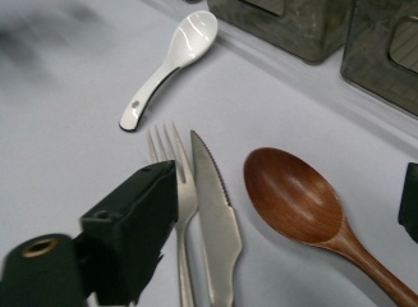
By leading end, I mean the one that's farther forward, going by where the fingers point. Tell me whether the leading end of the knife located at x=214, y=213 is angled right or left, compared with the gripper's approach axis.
left
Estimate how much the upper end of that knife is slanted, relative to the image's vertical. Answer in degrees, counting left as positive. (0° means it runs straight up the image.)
9
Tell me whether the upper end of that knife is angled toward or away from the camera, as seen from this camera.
away
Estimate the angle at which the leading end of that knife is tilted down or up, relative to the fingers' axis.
35 degrees up
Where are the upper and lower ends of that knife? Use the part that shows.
x=200, y=130 and x=229, y=306
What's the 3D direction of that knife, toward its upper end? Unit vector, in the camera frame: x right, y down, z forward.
x=-0.13, y=-0.77, z=0.62
